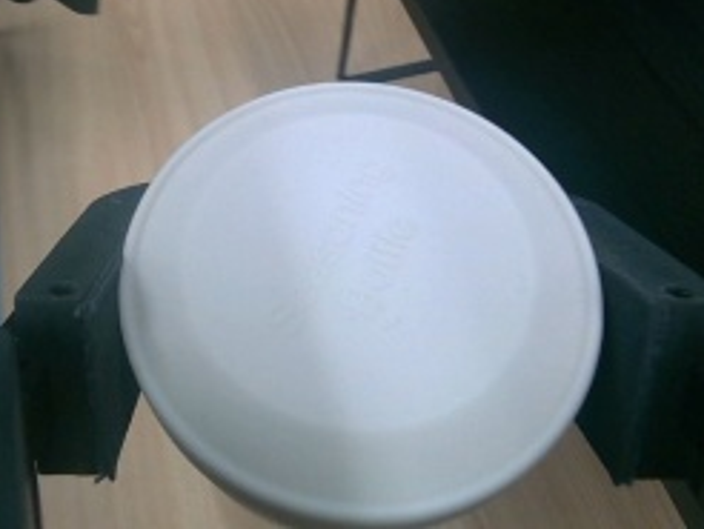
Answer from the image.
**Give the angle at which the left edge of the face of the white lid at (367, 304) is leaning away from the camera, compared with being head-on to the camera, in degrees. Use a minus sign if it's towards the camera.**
-4

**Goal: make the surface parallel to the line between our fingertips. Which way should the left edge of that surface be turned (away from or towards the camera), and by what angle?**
turn it towards the camera by 3°

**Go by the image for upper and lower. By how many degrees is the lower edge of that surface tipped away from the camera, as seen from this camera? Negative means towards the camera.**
-22

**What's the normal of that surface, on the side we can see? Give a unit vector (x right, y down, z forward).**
x=0.05, y=-0.44, z=-0.90

